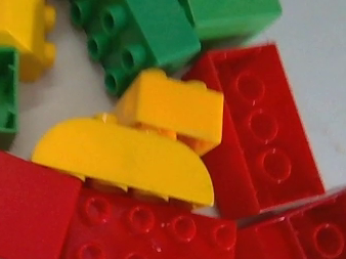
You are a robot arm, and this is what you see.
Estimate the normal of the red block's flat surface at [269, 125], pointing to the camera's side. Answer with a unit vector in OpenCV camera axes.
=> [0.43, -0.34, -0.84]
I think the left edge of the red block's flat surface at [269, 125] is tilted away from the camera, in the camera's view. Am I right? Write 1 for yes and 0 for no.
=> 0
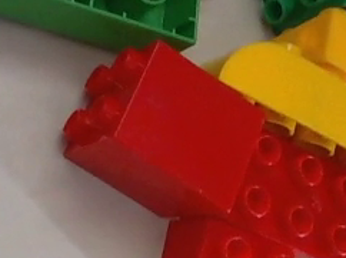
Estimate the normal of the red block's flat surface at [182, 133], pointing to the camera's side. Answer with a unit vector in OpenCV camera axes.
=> [0.55, -0.17, -0.82]
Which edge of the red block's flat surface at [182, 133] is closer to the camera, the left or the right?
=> left
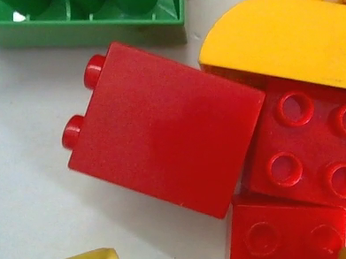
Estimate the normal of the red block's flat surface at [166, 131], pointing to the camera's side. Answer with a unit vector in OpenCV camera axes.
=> [-0.10, -0.02, -1.00]
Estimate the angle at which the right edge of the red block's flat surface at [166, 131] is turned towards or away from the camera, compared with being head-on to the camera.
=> towards by 7 degrees
